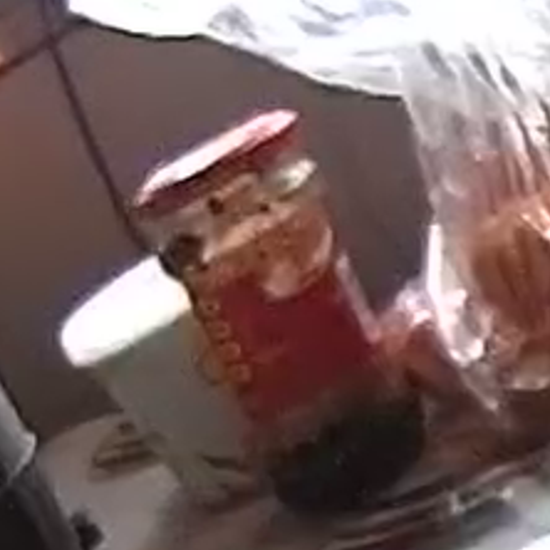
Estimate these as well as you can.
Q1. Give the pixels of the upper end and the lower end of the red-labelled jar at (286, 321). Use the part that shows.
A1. (215, 134) and (366, 505)

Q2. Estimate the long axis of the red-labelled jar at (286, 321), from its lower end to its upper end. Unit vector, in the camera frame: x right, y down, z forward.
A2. [-0.40, -0.89, -0.20]

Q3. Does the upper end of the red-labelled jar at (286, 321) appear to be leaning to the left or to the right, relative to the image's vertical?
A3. to the left

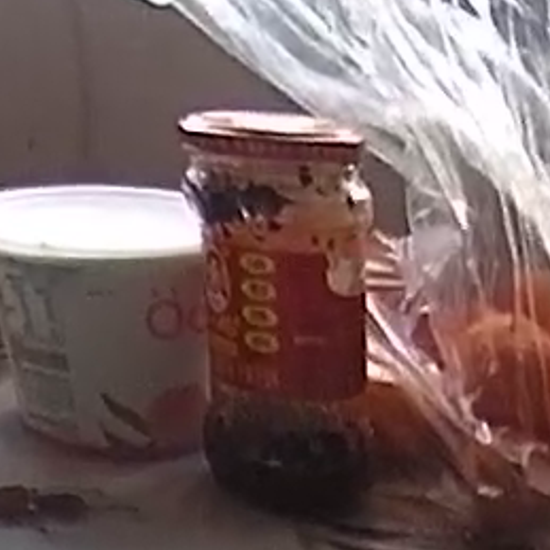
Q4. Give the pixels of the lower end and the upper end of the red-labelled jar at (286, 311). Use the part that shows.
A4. (287, 511) and (271, 111)

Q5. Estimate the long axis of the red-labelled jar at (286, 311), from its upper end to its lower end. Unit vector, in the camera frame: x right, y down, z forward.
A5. [-0.02, 0.98, 0.22]

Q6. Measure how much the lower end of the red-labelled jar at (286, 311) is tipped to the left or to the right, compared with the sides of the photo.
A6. to the right by 2°

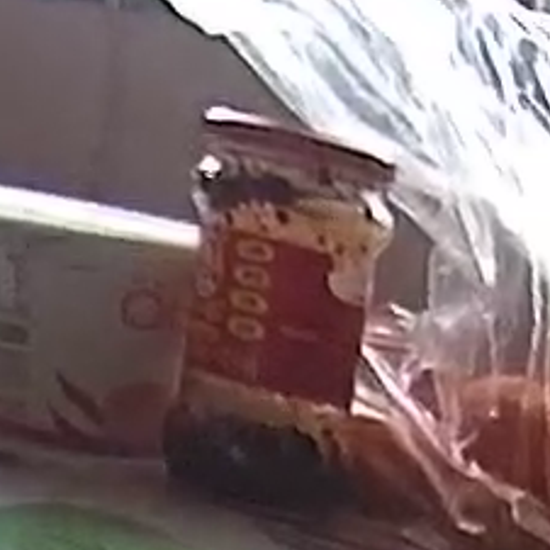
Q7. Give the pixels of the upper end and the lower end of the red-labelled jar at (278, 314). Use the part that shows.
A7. (298, 124) and (250, 506)

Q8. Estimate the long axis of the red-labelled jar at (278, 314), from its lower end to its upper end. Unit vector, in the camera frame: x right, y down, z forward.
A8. [0.18, -0.98, -0.07]

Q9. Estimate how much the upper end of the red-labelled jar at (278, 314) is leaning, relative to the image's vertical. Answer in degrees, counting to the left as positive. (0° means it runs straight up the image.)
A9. -7

